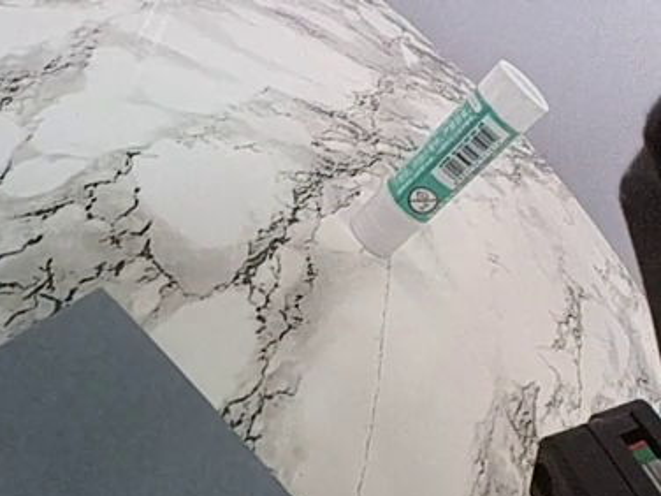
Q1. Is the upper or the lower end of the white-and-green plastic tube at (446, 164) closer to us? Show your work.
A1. Ends: lower (363, 246); upper (529, 80)
Axis, upper to lower (right, down, forward): (-0.58, 0.60, 0.55)
Result: upper

